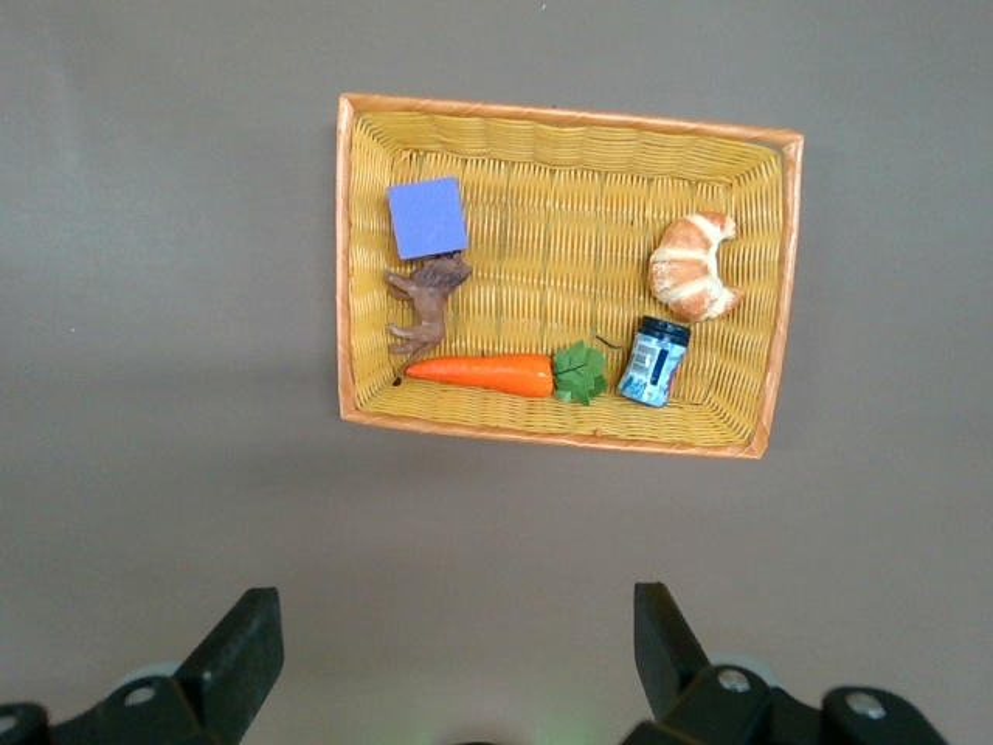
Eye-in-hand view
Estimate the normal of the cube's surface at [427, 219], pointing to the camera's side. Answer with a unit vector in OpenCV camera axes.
(0.02, 0.18, -0.98)
